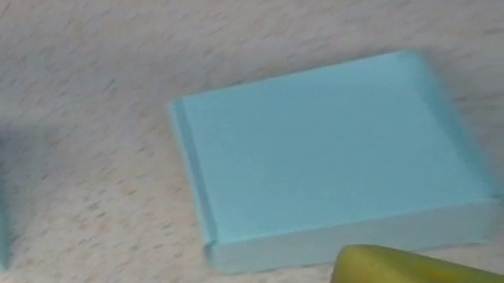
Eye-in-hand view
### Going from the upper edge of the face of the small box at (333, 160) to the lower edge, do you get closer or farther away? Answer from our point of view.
closer

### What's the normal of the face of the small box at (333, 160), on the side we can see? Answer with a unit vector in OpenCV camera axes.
[0.02, -0.50, -0.87]

